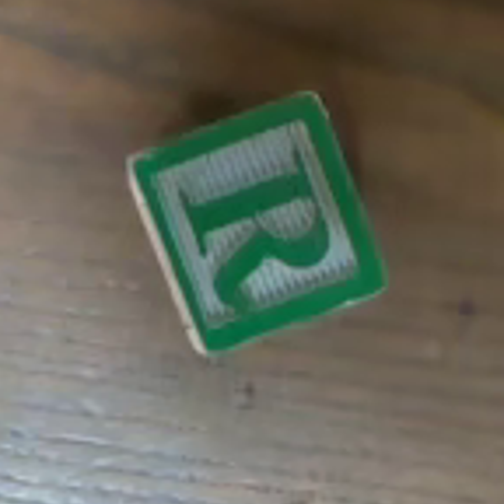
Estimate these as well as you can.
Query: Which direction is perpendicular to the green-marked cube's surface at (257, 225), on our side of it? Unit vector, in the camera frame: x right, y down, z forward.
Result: (0.06, -0.01, -1.00)
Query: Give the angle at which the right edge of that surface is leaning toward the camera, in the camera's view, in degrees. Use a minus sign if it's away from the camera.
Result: -4
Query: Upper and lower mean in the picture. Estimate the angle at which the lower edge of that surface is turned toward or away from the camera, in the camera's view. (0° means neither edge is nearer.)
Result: 2 degrees toward the camera
